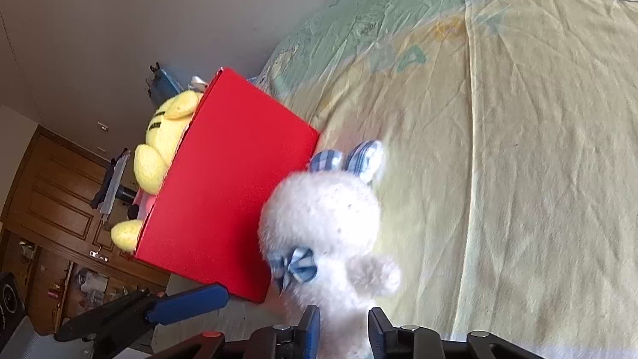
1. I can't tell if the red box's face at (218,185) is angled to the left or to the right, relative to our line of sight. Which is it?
Right.
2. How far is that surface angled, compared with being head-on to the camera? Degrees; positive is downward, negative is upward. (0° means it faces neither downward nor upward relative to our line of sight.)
-8
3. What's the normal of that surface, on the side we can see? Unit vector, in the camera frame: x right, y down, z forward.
[0.63, -0.13, -0.76]
